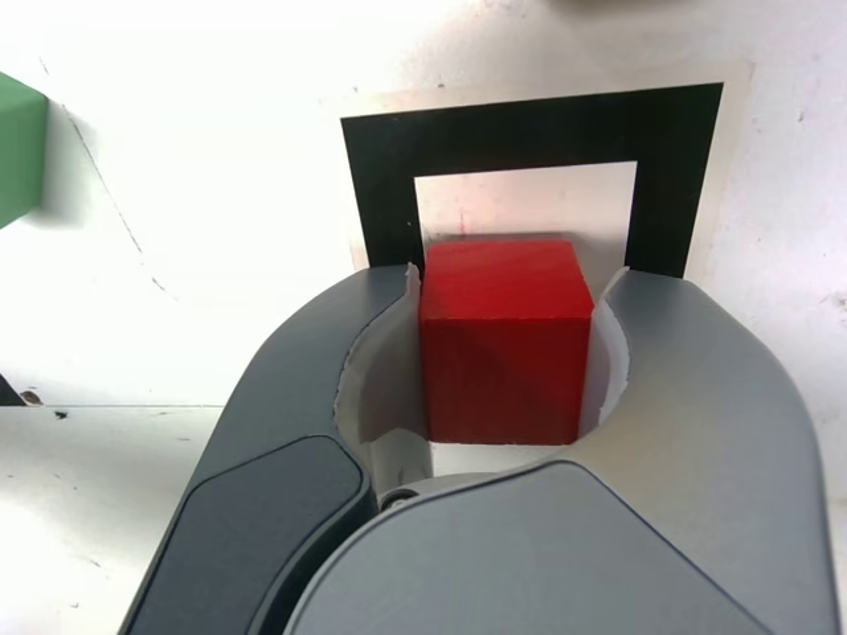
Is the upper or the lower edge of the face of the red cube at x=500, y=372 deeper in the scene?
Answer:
Lower.
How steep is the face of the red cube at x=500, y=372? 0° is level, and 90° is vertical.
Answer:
11 degrees.
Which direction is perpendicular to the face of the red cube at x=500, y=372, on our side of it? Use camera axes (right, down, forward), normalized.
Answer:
[-0.09, 0.43, -0.90]
